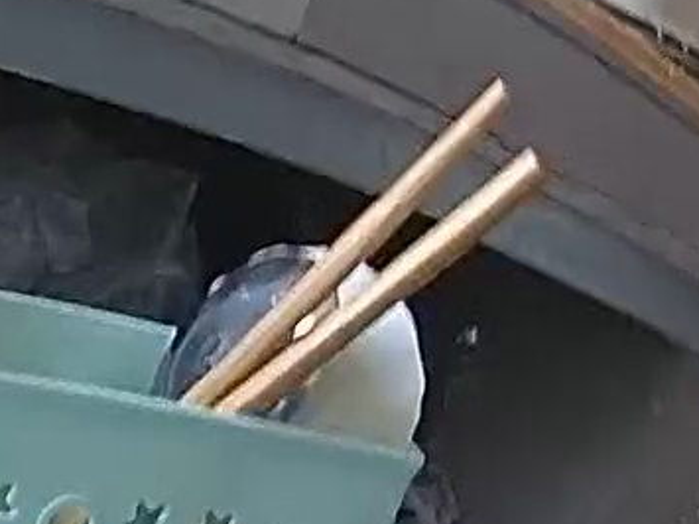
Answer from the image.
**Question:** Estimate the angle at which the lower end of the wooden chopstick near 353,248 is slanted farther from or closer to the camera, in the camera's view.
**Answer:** Farther from the camera by 4 degrees

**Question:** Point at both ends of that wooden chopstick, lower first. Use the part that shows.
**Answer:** 192,410 and 506,85

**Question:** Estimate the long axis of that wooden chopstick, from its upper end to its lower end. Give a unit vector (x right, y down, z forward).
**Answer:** (-0.71, 0.70, 0.08)

